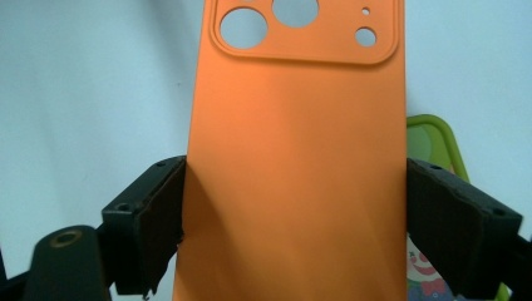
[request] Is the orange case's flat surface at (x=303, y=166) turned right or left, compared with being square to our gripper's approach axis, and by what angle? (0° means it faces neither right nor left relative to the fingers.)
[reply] Left by 2 deg.
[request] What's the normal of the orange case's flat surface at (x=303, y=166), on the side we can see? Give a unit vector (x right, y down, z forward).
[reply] [-0.02, -0.11, -0.99]
